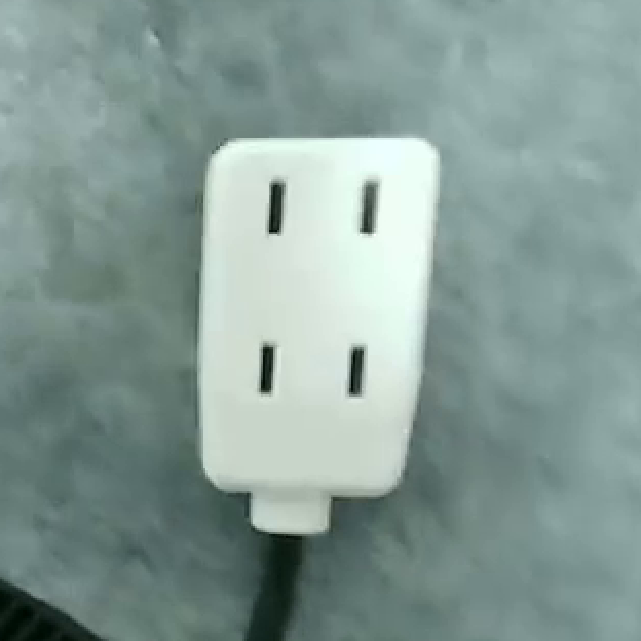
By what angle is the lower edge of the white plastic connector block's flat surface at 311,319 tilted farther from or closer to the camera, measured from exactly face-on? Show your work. Normal (right, down, forward): [0.16, 0.08, -0.98]
Result: Farther by 5°
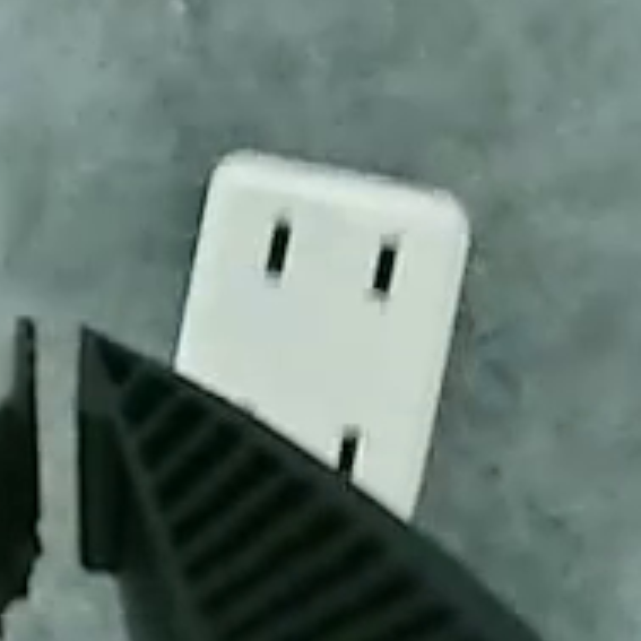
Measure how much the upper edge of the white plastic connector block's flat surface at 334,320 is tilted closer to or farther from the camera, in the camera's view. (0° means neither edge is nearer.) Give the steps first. Normal (right, down, forward): [0.05, 0.11, -0.99]
Result: Closer by 6°
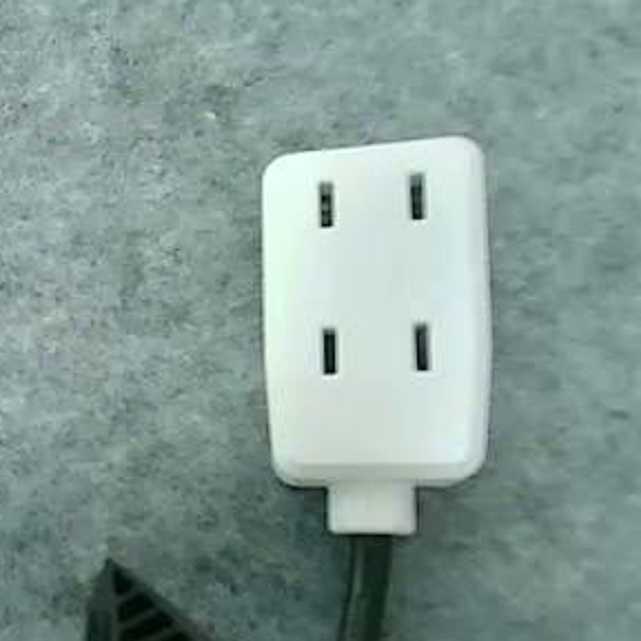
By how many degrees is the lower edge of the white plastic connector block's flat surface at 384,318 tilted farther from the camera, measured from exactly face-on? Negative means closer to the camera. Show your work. Normal (right, down, forward): [0.04, -0.22, -0.97]
Result: -13
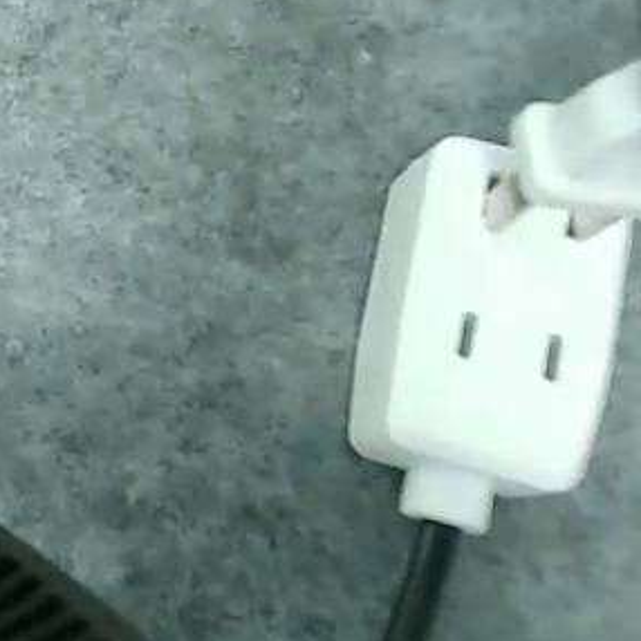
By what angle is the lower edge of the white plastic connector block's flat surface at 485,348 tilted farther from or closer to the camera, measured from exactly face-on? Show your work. Normal (right, down, forward): [0.20, -0.06, -0.98]
Result: Closer by 2°
